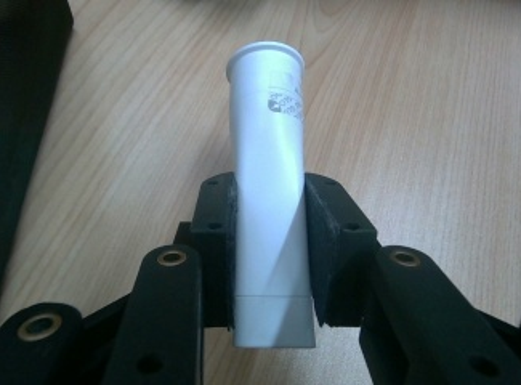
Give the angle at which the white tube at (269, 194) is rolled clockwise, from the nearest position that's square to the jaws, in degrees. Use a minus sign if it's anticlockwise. -1
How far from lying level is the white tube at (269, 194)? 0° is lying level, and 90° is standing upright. 7 degrees
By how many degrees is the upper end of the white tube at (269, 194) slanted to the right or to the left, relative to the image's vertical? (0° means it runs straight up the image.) Left by 3 degrees
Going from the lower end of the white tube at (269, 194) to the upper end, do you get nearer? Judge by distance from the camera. No
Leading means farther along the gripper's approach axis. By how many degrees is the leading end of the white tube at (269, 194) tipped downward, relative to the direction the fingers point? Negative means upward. -53
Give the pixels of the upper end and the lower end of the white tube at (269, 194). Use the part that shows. (262, 42) and (276, 348)
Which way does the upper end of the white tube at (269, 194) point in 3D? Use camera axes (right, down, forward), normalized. [-0.03, -0.95, 0.31]
